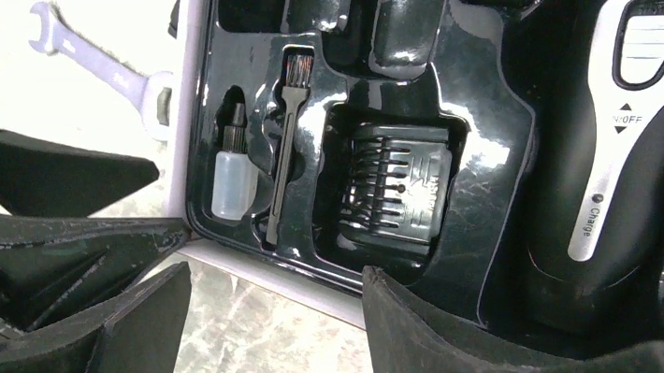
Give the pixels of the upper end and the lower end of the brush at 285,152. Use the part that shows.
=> 301,54 and 271,244
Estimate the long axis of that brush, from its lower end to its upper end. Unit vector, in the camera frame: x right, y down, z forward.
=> (0.18, -0.98, -0.13)
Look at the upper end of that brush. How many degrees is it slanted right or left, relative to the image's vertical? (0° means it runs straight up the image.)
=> Right by 9°.
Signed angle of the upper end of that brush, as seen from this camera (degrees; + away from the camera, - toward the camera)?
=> -4
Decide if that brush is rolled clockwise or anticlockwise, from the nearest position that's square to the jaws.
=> Clockwise.
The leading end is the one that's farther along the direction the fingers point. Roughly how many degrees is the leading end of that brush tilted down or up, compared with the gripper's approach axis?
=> Up by 54°.
